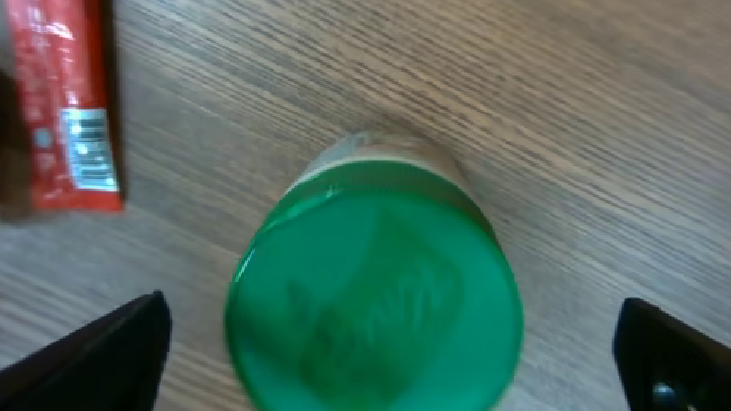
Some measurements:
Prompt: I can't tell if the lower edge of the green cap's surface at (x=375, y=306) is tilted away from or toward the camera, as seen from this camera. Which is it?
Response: Away.

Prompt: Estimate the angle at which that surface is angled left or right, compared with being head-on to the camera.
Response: Left by 3°.

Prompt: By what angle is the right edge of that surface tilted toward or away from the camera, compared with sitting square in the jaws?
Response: 0°.

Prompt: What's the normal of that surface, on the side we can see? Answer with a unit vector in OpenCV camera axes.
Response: (-0.06, 0.27, -0.96)

